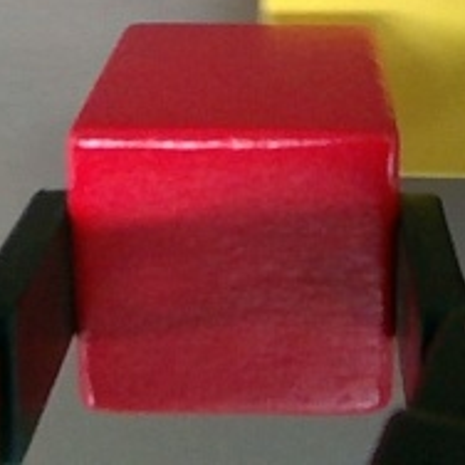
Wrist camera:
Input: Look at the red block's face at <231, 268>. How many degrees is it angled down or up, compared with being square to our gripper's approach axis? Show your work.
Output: Normal (right, down, forward): [-0.06, 0.49, -0.87]
Fingers: [0.06, -0.42, 0.90]
Result: 4 deg down
